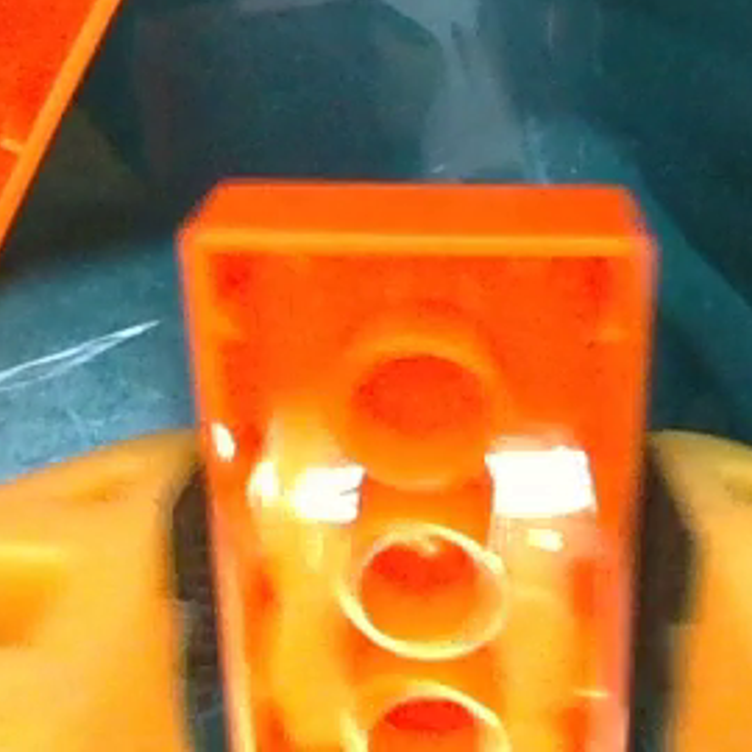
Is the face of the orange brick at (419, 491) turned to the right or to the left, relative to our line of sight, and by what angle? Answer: 0°
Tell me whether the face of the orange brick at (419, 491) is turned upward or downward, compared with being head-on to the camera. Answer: Down
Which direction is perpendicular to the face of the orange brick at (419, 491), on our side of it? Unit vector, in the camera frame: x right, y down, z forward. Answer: [-0.04, 0.49, -0.87]
